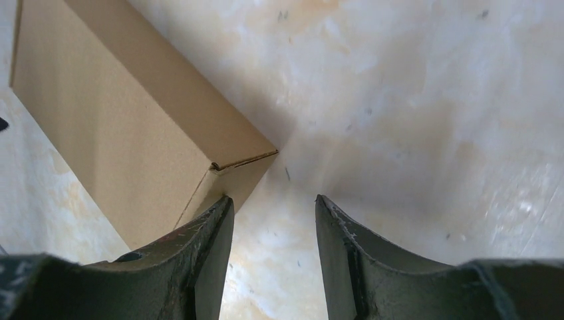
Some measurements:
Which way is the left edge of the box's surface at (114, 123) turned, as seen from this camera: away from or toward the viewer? Away
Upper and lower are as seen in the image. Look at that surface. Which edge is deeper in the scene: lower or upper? Lower
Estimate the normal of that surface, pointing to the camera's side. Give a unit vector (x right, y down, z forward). x=-0.50, y=0.19, z=-0.84
